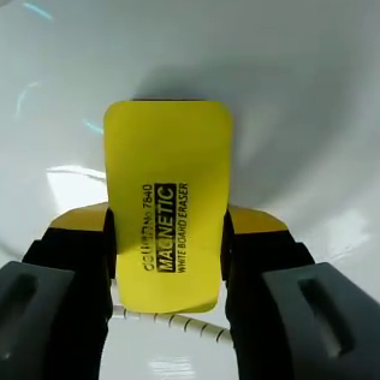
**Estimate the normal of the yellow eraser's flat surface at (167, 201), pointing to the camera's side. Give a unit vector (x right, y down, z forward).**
x=0.07, y=0.35, z=-0.93

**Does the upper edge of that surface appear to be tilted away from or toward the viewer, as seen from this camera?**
toward the viewer

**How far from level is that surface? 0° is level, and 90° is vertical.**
2 degrees

